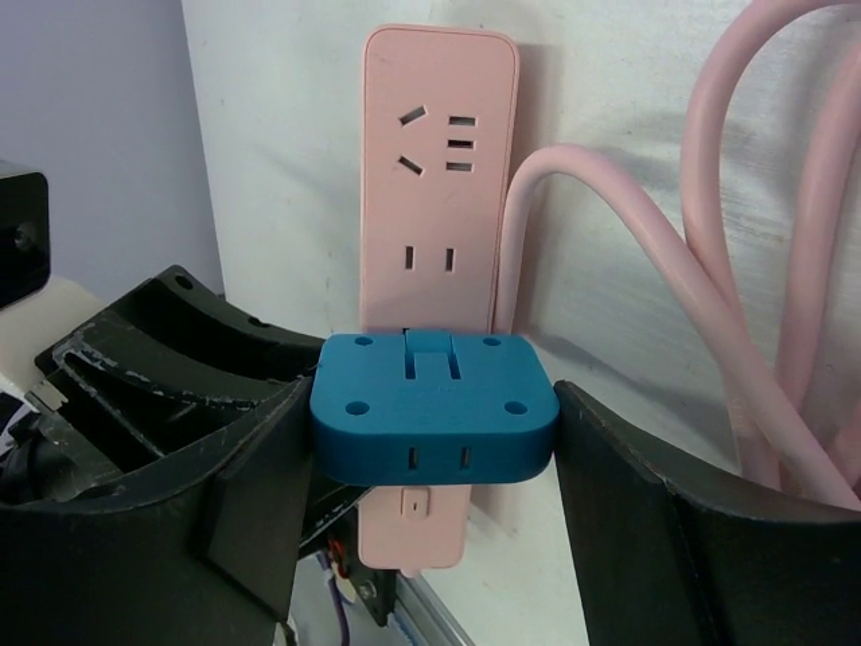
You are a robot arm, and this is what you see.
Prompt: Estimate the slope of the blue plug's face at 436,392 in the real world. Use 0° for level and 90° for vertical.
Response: 89 degrees

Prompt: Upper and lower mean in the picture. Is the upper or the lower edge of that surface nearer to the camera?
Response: the lower edge

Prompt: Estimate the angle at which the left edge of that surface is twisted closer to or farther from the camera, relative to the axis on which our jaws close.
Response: closer to the camera by 2 degrees

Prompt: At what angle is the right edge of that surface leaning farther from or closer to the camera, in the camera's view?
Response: farther from the camera by 3 degrees

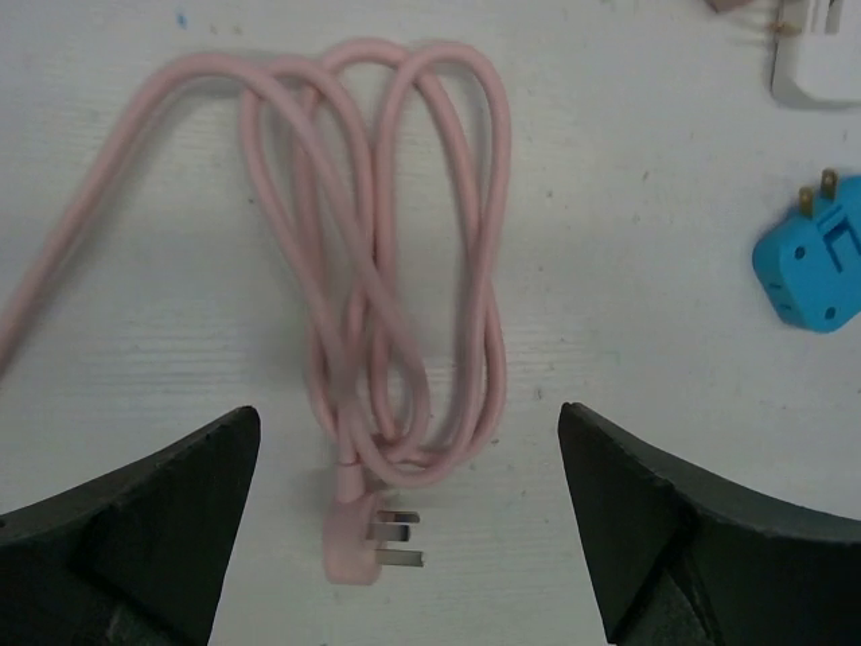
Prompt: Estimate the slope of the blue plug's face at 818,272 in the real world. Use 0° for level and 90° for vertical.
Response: 1 degree

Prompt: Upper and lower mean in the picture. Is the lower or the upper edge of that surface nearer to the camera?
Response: the upper edge

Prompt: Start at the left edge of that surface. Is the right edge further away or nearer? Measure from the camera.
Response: further away

